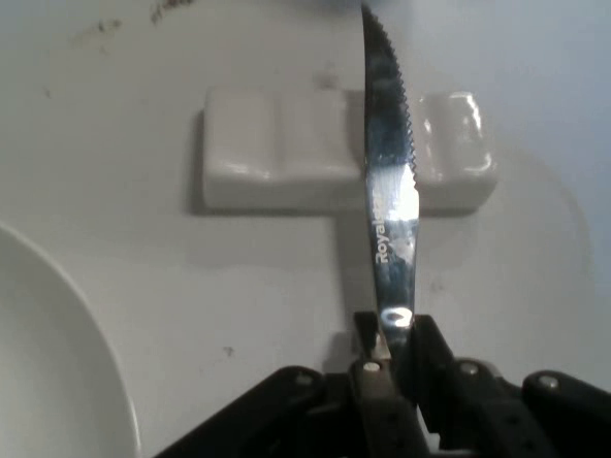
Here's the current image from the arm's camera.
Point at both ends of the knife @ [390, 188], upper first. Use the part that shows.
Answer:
[379, 2] and [401, 364]
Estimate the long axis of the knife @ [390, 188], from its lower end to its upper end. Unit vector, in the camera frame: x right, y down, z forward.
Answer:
(-0.02, -0.96, 0.28)
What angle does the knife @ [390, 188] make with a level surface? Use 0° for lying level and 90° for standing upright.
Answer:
7 deg
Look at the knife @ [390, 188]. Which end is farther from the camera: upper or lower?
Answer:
upper
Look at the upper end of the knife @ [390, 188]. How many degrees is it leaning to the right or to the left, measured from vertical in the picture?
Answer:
left by 3 deg
